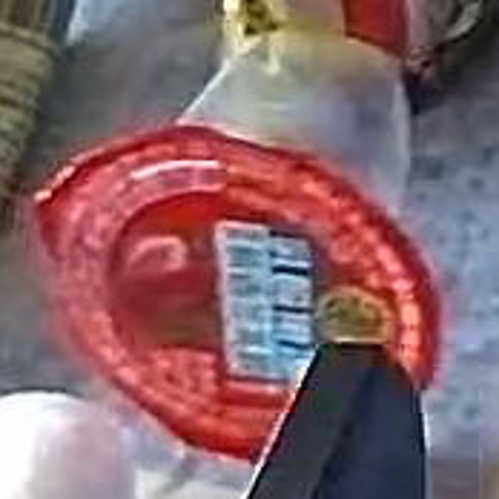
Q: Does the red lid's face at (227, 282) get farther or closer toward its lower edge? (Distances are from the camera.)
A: Farther
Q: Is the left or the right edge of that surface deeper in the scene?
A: Left
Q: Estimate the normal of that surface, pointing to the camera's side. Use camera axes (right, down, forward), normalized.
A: x=-0.25, y=0.61, z=-0.76
